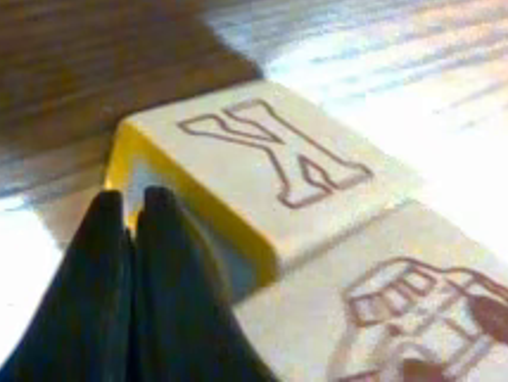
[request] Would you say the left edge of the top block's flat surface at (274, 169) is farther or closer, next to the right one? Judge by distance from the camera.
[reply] closer
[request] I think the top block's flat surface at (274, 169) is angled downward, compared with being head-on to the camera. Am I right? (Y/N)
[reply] N
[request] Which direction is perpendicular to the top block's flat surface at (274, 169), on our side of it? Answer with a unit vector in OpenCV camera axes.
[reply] [0.27, -0.74, -0.61]
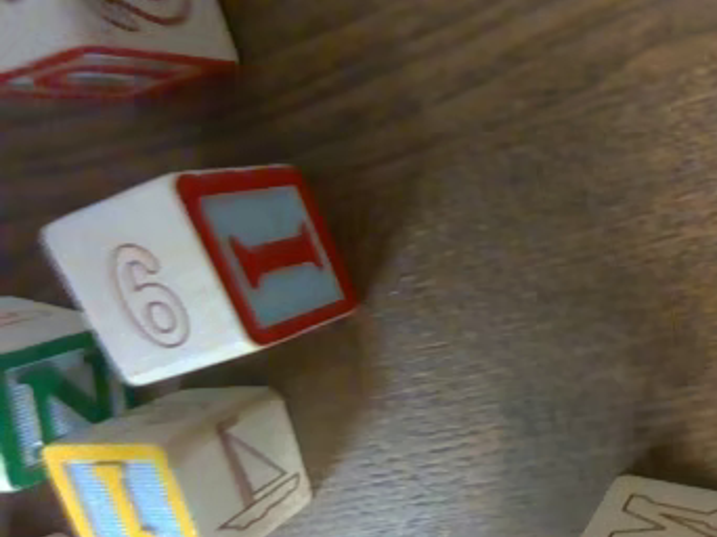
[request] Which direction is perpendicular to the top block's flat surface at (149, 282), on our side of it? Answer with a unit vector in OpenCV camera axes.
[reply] [-0.56, 0.24, -0.79]
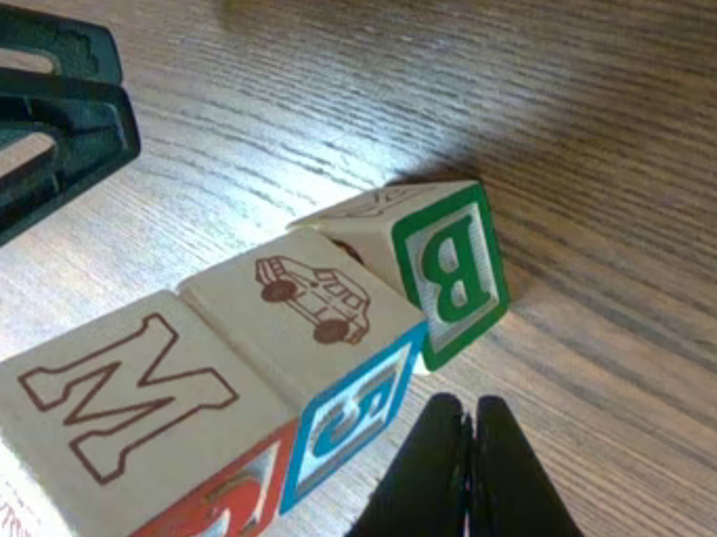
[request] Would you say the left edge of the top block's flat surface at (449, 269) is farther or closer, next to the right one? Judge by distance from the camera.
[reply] closer
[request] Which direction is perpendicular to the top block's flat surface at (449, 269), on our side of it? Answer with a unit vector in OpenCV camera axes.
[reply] [0.68, 0.04, -0.73]
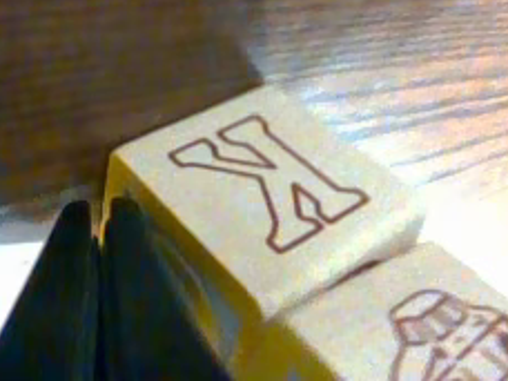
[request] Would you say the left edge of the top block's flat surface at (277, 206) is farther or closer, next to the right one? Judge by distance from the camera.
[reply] closer
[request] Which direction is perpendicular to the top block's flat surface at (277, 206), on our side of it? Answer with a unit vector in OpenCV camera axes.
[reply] [0.22, -0.65, -0.73]
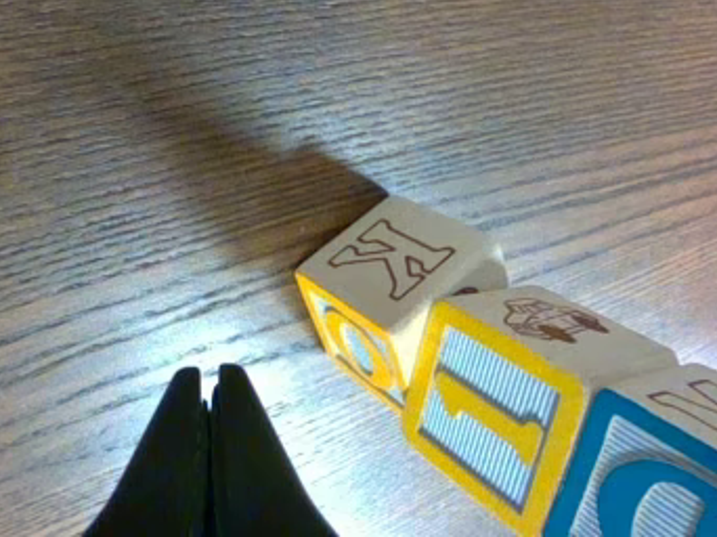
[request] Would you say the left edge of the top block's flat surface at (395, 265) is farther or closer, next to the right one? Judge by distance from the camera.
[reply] farther
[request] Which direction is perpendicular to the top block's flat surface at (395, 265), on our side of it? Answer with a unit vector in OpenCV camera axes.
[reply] [-0.23, -0.71, -0.67]
